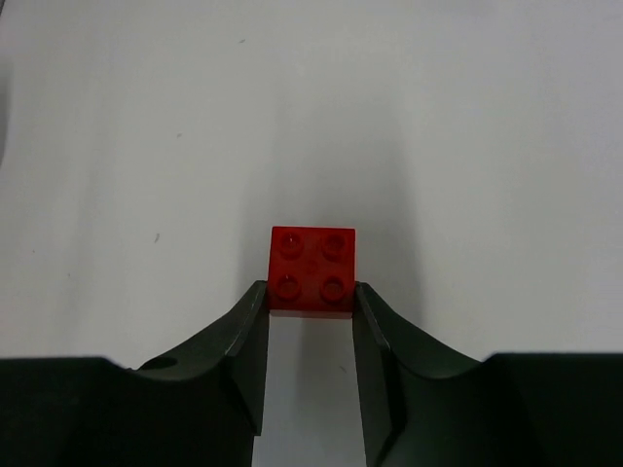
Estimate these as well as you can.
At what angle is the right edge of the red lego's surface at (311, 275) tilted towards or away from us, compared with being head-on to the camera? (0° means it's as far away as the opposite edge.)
3° towards us
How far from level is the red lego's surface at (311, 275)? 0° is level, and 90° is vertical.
6°
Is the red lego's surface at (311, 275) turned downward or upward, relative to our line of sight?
upward
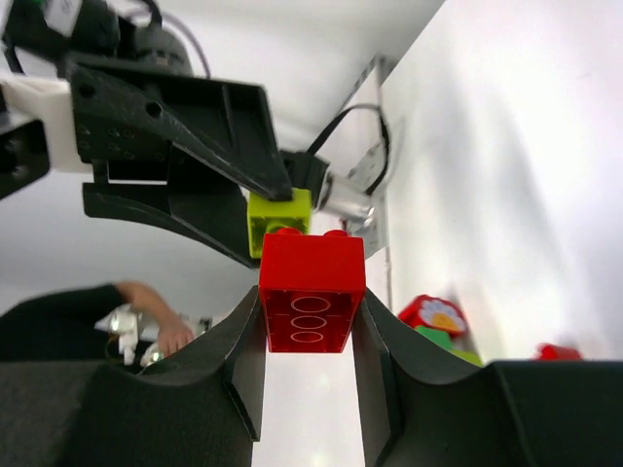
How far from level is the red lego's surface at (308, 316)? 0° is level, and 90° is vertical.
90°
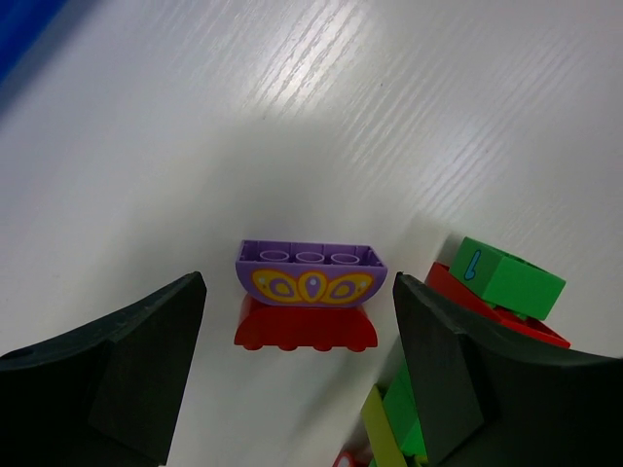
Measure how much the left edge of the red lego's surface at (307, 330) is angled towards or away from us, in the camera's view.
3° towards us
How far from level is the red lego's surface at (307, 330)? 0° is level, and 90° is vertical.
4°
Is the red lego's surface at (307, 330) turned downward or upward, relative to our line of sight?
downward
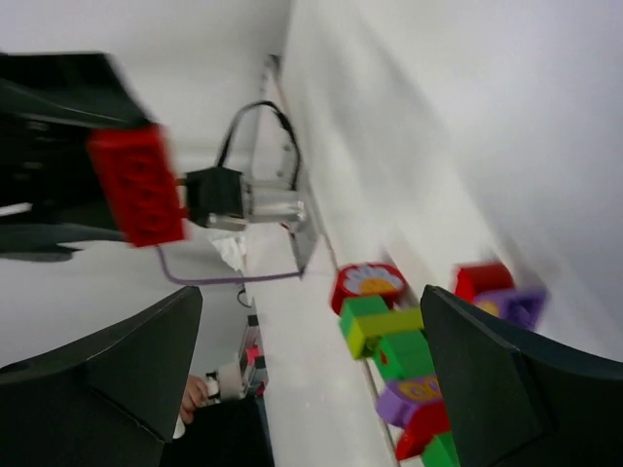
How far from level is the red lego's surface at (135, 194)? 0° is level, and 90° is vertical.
82°
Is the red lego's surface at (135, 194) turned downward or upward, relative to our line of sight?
downward
